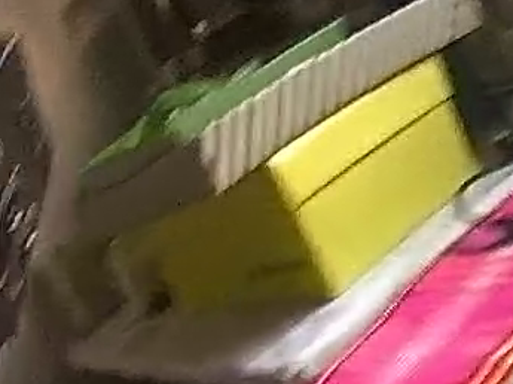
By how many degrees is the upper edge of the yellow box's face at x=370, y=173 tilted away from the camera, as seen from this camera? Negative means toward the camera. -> 6
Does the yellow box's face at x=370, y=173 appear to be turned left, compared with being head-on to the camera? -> nope
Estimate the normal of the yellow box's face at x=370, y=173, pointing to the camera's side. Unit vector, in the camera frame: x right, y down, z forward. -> x=0.45, y=-0.09, z=-0.89
